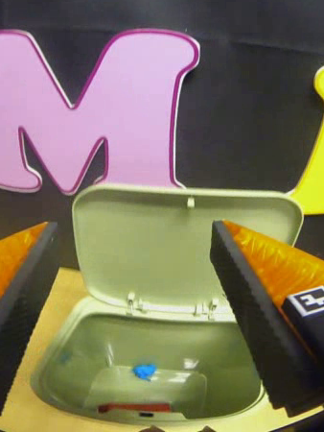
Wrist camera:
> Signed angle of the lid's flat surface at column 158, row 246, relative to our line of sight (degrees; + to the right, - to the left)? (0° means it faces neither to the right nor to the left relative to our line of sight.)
-8
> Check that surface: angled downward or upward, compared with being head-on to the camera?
down
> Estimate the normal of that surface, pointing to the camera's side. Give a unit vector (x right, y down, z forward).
(-0.09, 0.54, -0.84)
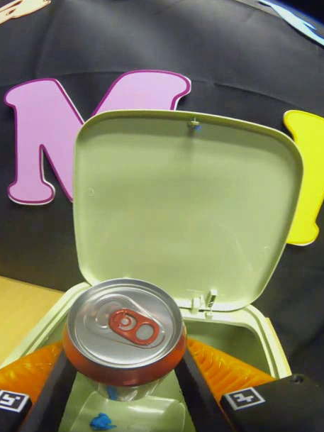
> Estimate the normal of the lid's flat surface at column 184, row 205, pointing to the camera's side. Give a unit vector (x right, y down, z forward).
(-0.08, 0.23, -0.97)
